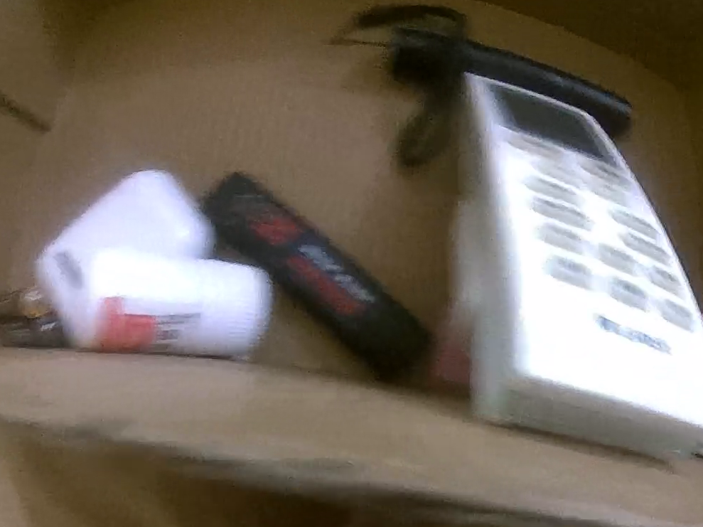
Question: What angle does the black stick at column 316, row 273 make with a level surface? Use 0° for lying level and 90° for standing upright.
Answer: 9°

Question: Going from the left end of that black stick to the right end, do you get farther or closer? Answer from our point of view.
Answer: closer

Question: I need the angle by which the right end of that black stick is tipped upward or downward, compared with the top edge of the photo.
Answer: 40° downward

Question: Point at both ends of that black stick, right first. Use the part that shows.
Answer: column 418, row 365 and column 209, row 190

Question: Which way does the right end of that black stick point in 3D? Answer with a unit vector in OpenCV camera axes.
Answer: [0.73, 0.64, -0.22]

